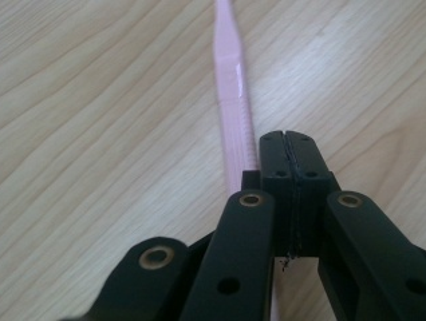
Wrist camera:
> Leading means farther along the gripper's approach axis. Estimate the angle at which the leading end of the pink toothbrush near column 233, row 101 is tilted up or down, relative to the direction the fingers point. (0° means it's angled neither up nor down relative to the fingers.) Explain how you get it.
Ends: upper column 222, row 0; lower column 244, row 191
Axis, lower to upper (right, down, forward): [-0.09, -0.97, 0.25]
Fingers: [0.17, -0.30, 0.94]
Result: Up by 59 deg
